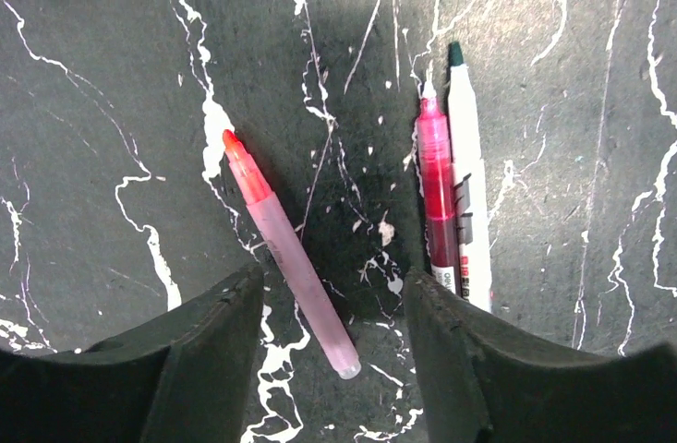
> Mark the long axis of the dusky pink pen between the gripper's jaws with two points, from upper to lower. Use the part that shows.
column 225, row 130 and column 352, row 378
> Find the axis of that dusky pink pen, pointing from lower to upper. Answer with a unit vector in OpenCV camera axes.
(-0.40, -0.88, -0.27)
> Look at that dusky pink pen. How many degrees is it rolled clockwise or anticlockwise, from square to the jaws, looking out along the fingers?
28° anticlockwise.
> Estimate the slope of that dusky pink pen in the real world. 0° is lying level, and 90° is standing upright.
2°.
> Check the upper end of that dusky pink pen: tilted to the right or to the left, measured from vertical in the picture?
To the left.
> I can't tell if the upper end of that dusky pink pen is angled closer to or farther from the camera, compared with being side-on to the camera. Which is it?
Closer to the camera.
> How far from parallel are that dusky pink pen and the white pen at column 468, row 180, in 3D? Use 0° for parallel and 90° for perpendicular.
14°.
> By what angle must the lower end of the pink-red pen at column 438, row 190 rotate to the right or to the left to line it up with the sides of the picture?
Turn it 5° to the left.
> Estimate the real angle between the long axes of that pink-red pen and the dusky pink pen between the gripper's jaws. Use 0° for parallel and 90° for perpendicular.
14°.
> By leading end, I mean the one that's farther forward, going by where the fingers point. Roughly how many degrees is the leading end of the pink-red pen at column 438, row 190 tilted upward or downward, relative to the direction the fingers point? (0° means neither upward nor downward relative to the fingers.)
60° upward.
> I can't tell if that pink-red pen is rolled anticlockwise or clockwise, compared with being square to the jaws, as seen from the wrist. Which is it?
Anticlockwise.
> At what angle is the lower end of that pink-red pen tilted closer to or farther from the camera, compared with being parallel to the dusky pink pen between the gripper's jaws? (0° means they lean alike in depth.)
0°.
